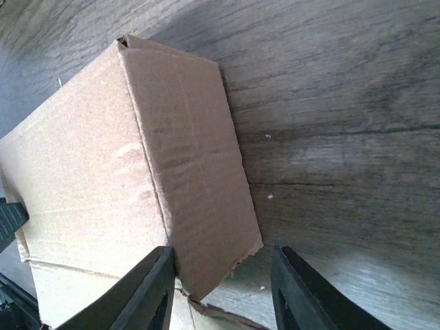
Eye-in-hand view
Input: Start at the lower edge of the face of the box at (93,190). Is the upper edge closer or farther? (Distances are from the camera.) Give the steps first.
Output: Normal (right, down, forward): x=-0.60, y=0.20, z=-0.78
Result: closer
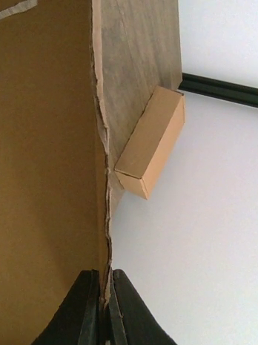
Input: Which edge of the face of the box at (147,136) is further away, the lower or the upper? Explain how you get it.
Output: Normal (right, down, forward): x=-0.15, y=-0.37, z=-0.92
Result: upper
